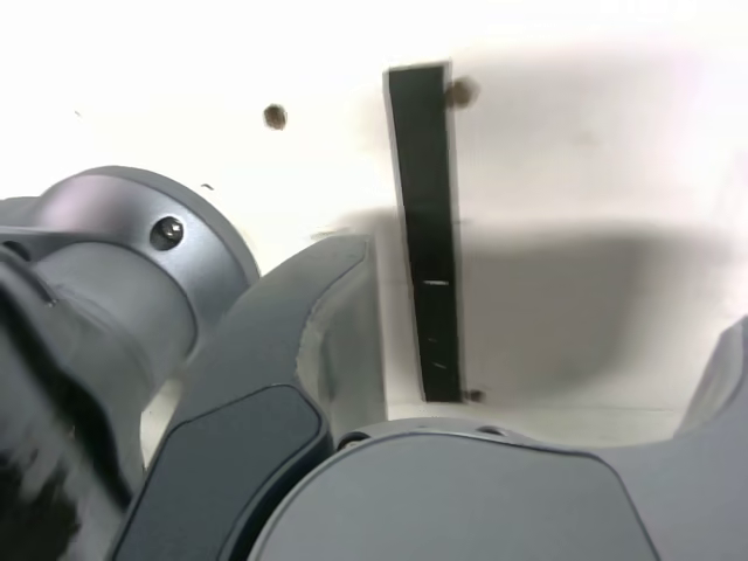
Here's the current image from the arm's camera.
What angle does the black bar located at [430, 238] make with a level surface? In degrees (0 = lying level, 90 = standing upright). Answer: 0 degrees
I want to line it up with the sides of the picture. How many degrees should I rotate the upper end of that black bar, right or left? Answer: Turn it right by 5 degrees
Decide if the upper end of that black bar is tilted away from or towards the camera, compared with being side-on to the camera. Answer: Towards
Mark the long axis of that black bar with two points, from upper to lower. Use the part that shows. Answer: [414, 66] and [444, 402]
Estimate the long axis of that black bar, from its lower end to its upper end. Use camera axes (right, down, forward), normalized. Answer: (-0.14, -0.85, -0.51)
